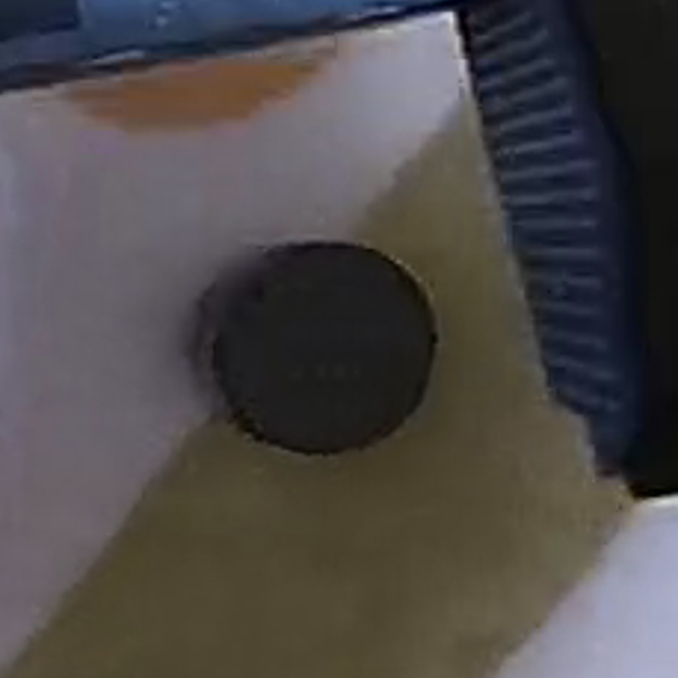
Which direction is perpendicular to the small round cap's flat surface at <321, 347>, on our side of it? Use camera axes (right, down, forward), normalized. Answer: (0.16, 0.04, -0.99)
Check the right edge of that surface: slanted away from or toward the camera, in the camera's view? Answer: away
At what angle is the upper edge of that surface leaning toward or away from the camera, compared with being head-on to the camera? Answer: 3° toward
